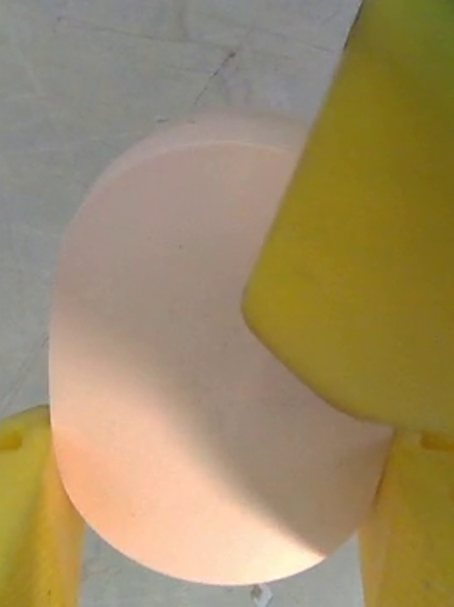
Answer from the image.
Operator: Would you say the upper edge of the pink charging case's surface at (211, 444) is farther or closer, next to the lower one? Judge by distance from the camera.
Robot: Closer.
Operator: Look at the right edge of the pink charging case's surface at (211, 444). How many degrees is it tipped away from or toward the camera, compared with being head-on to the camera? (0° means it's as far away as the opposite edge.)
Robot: 4 degrees toward.
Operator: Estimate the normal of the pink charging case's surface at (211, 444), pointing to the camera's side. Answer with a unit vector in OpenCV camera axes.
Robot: x=-0.04, y=0.43, z=-0.90
